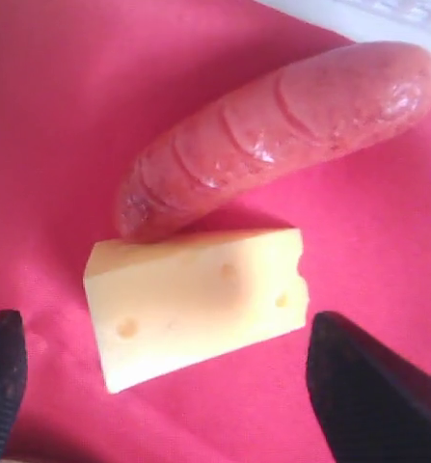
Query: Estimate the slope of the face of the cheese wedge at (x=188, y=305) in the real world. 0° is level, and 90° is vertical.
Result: 39 deg
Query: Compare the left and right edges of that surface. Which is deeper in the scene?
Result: right
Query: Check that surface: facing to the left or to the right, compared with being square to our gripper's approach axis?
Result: right
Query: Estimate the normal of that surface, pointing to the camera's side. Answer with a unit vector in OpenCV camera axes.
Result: (0.48, 0.05, -0.88)
